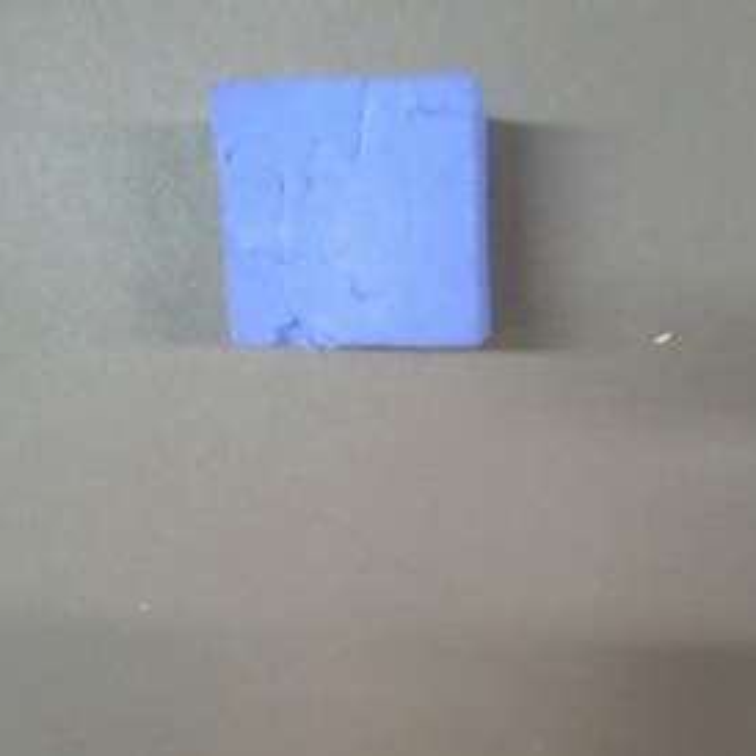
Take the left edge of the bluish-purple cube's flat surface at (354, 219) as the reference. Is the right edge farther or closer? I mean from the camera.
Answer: Closer
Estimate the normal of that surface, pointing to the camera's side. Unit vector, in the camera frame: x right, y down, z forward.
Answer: [-0.13, 0.09, -0.99]
